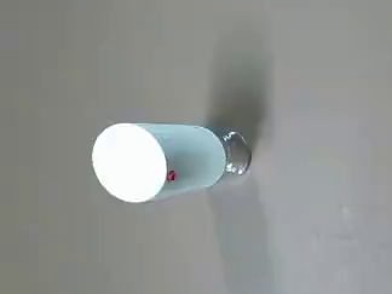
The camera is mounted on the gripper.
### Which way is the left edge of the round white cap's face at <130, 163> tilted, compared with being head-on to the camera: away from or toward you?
away from me

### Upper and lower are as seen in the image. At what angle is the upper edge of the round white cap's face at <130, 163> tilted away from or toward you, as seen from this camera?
4 degrees toward me

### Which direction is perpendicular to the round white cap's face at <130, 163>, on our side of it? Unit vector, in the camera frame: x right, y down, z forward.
(-0.42, 0.01, -0.91)

